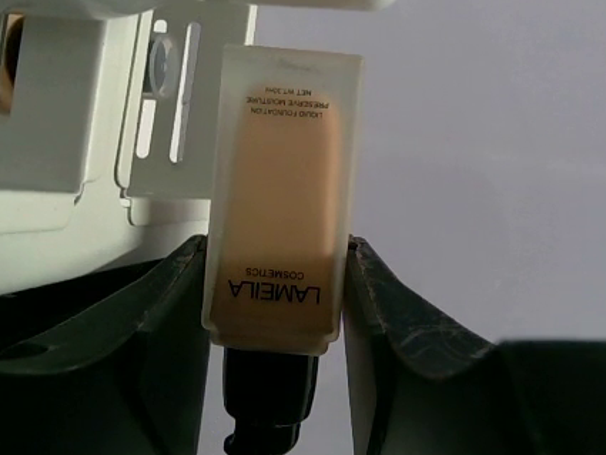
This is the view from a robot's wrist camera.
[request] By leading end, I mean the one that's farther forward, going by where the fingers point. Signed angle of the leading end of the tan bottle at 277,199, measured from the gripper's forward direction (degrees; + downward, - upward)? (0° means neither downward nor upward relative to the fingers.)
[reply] -39
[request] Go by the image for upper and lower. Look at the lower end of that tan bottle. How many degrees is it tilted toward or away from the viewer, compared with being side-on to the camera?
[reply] away from the viewer by 2°
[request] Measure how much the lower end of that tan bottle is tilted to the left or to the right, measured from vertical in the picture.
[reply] to the left by 4°
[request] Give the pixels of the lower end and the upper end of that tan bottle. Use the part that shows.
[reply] 266,351 and 288,49
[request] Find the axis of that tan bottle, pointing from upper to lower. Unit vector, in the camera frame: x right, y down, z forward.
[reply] (-0.08, 0.99, 0.08)
